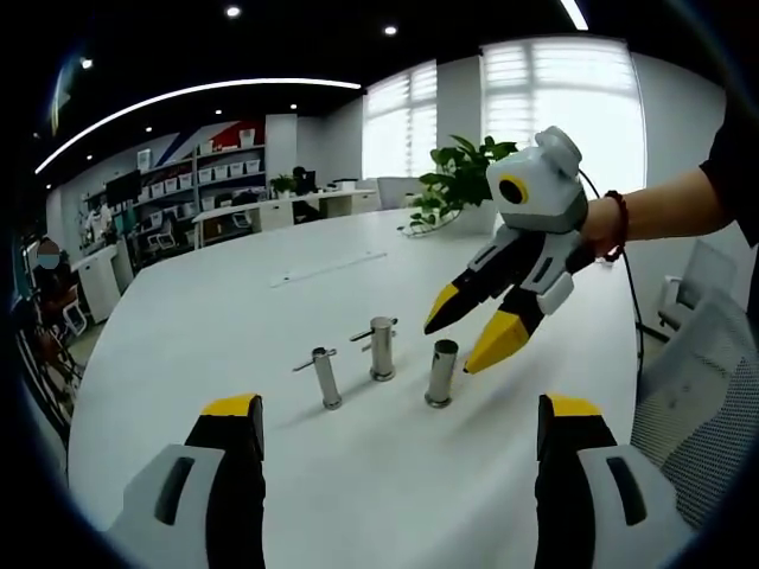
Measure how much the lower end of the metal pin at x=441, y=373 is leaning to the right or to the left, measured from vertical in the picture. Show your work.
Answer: Ends: lower x=435, y=407; upper x=447, y=340
Result: Left by 10 deg
